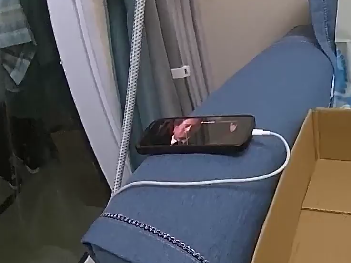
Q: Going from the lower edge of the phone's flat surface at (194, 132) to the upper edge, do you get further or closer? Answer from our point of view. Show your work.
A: Normal (right, down, forward): x=-0.24, y=-0.84, z=-0.49
Result: further
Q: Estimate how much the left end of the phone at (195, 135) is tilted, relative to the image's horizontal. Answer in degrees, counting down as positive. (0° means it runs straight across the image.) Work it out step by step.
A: Ends: left (135, 138); right (255, 133)
Result: 2
